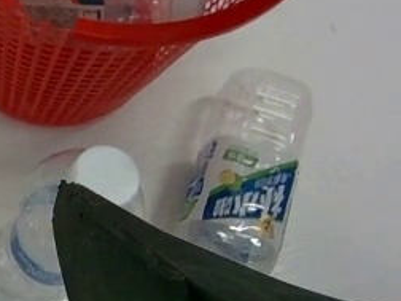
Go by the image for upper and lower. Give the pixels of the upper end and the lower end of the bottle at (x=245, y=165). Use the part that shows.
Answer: (x=273, y=72) and (x=218, y=256)
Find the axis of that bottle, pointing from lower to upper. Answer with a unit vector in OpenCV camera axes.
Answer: (0.27, -0.85, 0.46)
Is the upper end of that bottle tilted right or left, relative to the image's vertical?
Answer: Right.
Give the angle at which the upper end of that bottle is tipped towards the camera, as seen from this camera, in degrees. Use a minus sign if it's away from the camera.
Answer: -27
